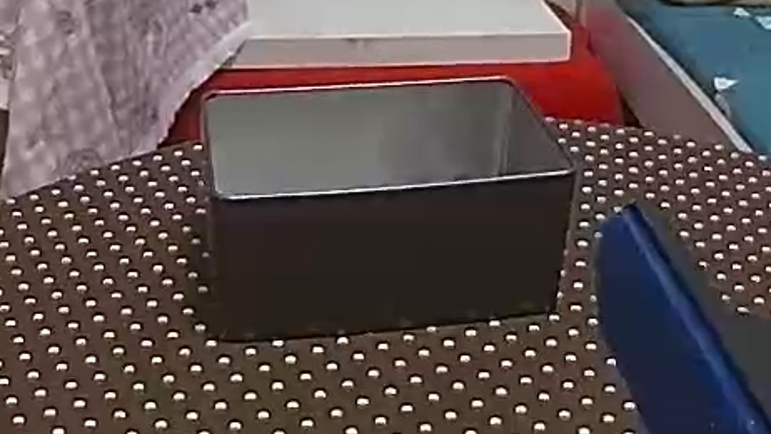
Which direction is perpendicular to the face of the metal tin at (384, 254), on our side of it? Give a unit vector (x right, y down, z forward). [0.20, 0.51, -0.84]
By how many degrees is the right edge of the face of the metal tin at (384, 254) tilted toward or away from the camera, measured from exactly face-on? 14° away.
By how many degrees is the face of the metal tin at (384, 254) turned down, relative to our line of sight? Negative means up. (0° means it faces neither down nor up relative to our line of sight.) 33
